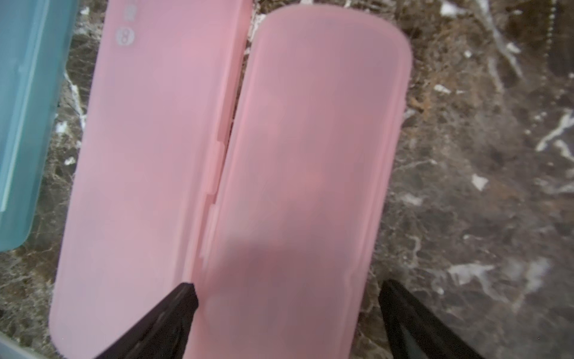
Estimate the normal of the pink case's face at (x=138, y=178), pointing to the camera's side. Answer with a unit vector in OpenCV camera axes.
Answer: x=-0.09, y=-0.03, z=-1.00
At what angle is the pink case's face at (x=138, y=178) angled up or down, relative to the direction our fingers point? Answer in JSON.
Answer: {"direction": "up", "degrees": 28}
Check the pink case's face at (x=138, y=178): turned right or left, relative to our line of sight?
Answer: left
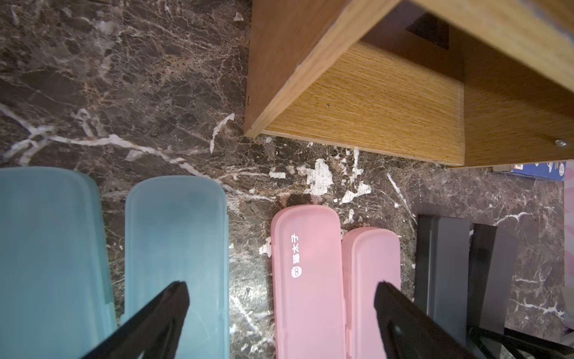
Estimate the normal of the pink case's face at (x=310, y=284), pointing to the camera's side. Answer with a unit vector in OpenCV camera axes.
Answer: x=0.40, y=-0.03, z=-0.92
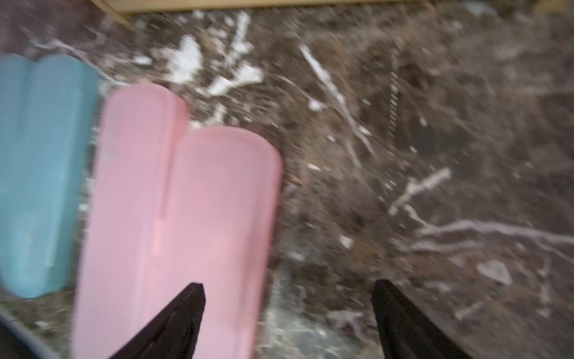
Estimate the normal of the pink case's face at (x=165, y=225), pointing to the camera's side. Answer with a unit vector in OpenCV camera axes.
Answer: x=-0.28, y=-0.08, z=-0.96
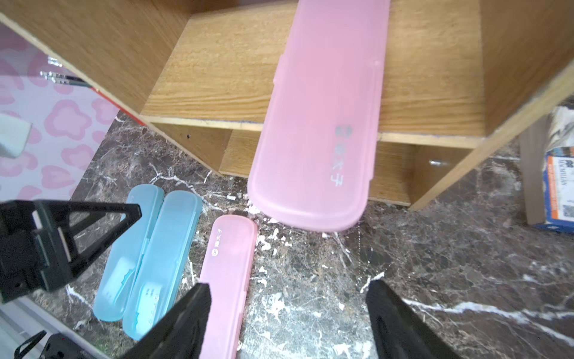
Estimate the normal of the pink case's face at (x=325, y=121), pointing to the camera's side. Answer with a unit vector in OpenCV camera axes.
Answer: x=-0.23, y=-0.35, z=-0.91
